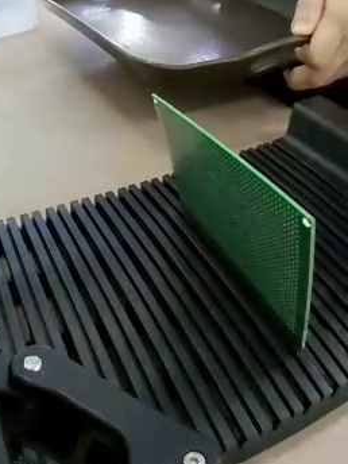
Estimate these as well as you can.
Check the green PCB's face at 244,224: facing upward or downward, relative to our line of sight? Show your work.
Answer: Normal (right, down, forward): [-0.87, 0.44, -0.23]
Result: downward
